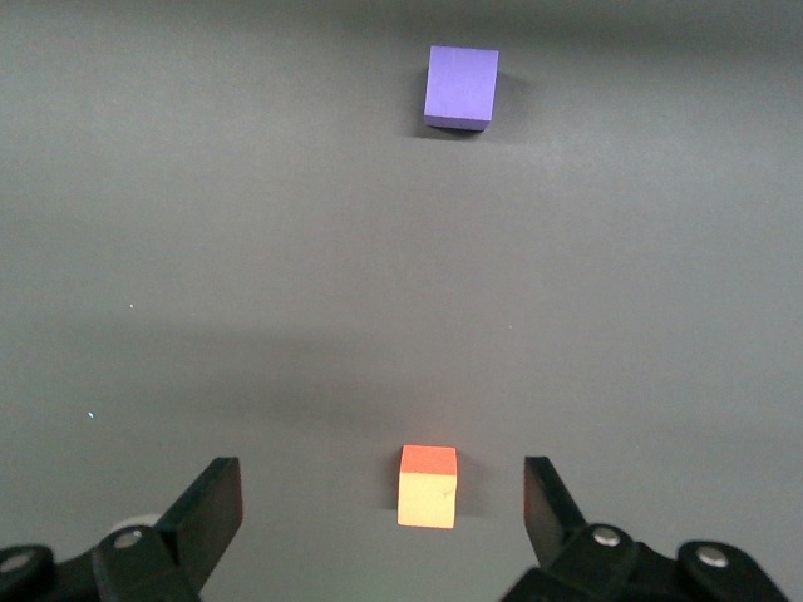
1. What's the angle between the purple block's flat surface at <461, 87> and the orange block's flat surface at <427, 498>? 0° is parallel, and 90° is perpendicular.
2 degrees
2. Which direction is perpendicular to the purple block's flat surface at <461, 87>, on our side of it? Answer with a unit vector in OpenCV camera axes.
[-0.06, 0.18, -0.98]
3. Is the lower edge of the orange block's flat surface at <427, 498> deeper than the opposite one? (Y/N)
Y
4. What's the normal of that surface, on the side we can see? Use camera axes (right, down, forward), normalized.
[-0.03, 0.16, -0.99]
